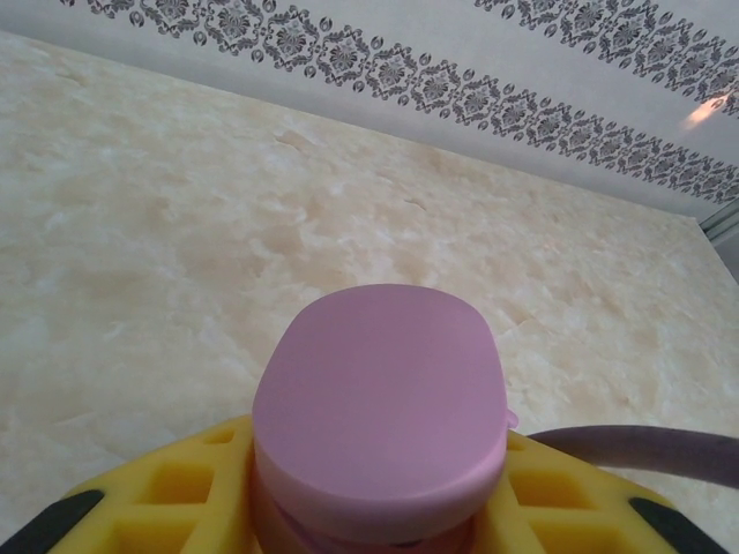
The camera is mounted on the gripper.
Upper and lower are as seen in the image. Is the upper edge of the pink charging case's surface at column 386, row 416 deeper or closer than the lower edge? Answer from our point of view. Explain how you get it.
Normal (right, down, forward): x=-0.01, y=-0.84, z=-0.55
Result: deeper
